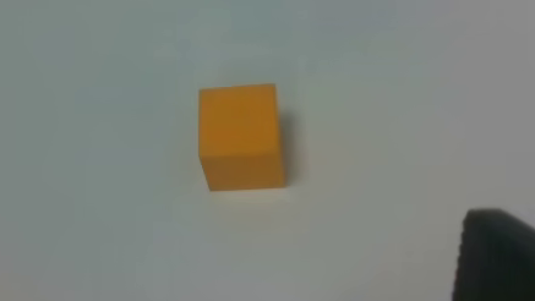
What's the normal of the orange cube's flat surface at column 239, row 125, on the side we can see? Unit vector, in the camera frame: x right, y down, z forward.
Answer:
[-0.08, -0.47, -0.88]
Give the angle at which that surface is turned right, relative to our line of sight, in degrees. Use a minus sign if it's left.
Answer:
-7
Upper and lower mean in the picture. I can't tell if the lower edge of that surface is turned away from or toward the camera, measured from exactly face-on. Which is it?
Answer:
Toward the camera.
